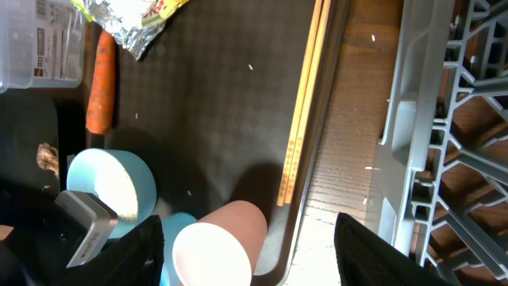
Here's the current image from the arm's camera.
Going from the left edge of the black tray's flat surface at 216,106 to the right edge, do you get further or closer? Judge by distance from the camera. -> closer
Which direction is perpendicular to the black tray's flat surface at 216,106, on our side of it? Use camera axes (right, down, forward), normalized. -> x=-0.34, y=0.14, z=-0.93
